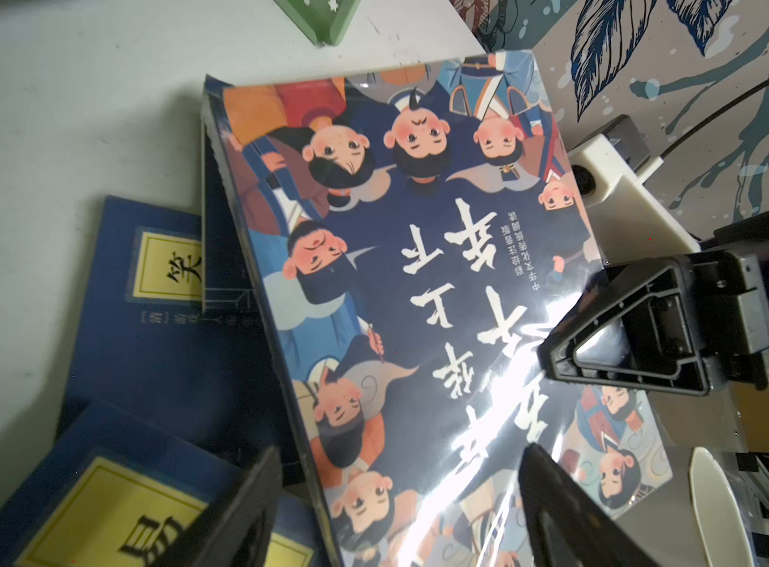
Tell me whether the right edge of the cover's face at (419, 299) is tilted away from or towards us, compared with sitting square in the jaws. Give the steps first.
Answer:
Normal (right, down, forward): [0.23, -0.13, -0.97]
Line between the fingertips: [1.00, 0.00, -0.04]
Result: away from us
